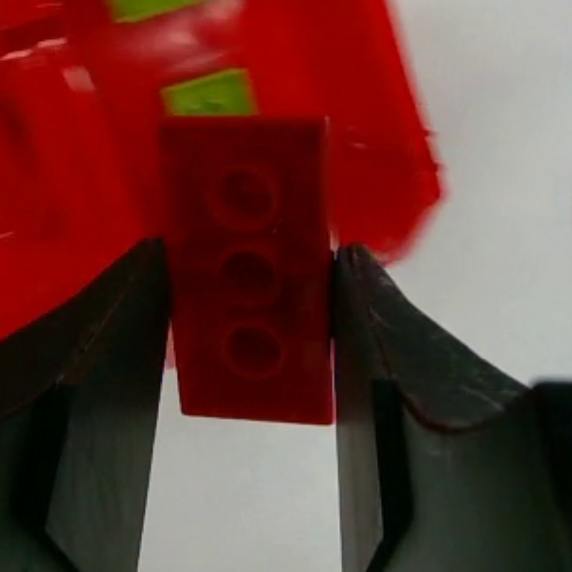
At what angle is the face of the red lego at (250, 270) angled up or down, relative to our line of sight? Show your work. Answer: Normal (right, down, forward): [-0.16, 0.33, -0.93]
Result: Down by 19°
